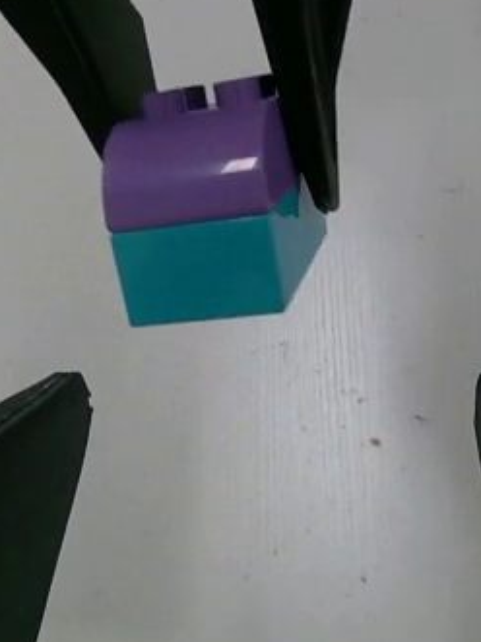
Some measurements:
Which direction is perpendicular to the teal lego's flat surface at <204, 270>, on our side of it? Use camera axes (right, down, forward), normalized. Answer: (-0.25, 0.37, -0.90)
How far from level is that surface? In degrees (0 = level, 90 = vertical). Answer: 42°
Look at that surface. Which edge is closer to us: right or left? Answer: right
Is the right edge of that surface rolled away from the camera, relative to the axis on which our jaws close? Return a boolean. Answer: false
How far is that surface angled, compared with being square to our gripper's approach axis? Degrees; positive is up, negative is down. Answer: 30
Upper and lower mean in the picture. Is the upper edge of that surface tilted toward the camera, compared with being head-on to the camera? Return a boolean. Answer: true
